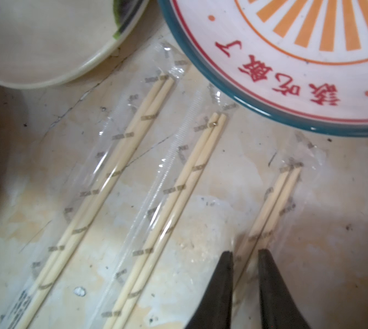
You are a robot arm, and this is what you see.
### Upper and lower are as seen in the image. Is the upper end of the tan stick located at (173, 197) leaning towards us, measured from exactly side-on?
yes

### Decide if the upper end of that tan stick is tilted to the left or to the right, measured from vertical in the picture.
right

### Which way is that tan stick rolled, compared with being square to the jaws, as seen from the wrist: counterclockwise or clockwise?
CW

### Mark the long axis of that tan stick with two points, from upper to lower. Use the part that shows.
(216, 112) and (113, 314)

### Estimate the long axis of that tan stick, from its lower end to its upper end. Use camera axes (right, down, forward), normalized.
[0.46, -0.88, -0.13]

